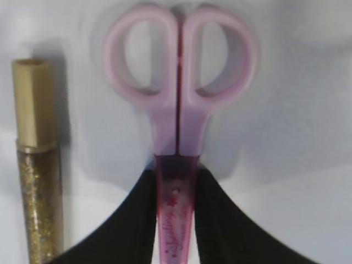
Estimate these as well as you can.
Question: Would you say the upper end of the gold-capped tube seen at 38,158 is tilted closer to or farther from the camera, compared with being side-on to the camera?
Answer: closer to the camera

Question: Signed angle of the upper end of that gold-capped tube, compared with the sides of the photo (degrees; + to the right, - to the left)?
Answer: -4

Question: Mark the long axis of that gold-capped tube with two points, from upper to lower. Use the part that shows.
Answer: 31,59 and 46,262

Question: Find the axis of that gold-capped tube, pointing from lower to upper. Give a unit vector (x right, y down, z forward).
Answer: [0.13, -0.90, -0.42]

